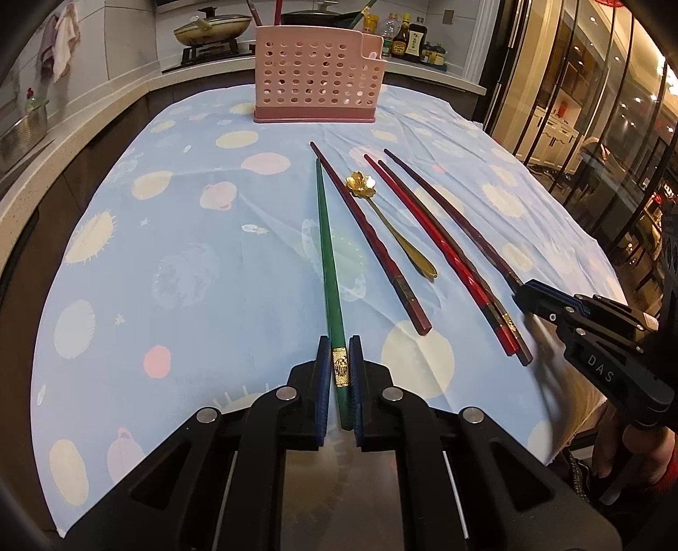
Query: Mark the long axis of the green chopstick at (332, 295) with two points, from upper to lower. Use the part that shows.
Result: (317, 159) and (348, 430)
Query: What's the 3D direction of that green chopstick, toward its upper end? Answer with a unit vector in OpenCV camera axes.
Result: (-0.11, -0.77, 0.63)
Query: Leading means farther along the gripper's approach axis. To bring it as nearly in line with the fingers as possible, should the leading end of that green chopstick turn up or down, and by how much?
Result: turn it 35 degrees down
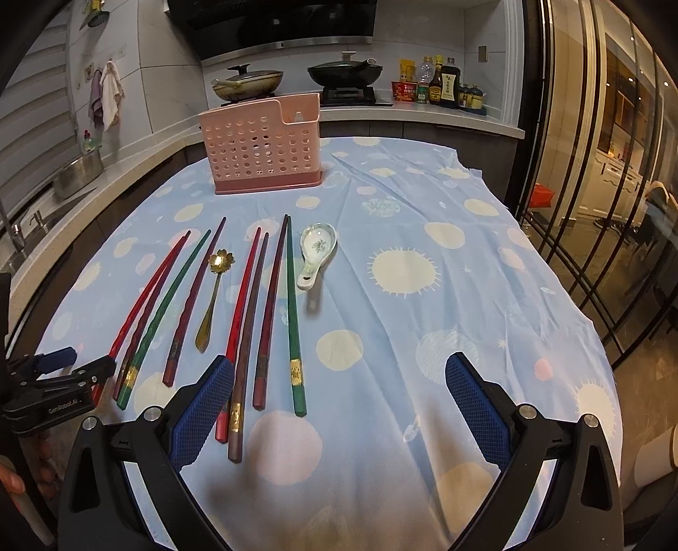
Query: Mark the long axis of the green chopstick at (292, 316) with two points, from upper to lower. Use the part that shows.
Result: (289, 216) and (301, 416)
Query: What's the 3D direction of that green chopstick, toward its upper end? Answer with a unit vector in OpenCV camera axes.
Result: (-0.16, -0.65, 0.74)
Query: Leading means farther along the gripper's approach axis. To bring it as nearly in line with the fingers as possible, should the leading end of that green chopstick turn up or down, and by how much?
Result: turn it 28 degrees down
